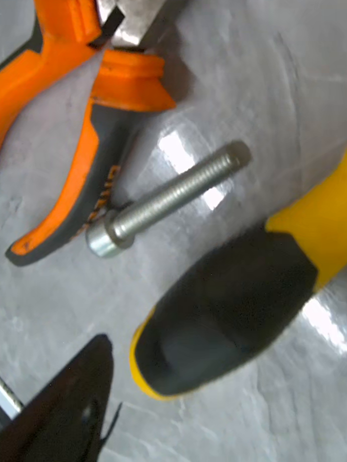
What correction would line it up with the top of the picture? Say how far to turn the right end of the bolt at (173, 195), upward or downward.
turn it 33° downward
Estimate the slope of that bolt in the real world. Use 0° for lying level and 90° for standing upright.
10°
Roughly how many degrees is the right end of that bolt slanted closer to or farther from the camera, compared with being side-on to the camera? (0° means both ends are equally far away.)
22° closer to the camera
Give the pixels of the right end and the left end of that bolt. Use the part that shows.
(248, 147) and (89, 248)
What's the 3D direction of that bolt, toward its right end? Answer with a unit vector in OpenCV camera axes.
(0.80, -0.45, -0.39)
